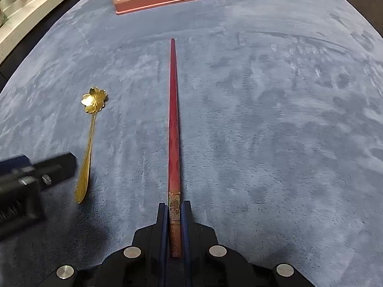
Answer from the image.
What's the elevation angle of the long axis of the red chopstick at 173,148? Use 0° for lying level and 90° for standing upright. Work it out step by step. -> Ends: upper 173,38; lower 174,257
Axis, lower to upper (right, down, forward): [-0.05, -0.80, 0.60]
Up: [-0.15, -0.51, -0.85]
Result: 5 deg.
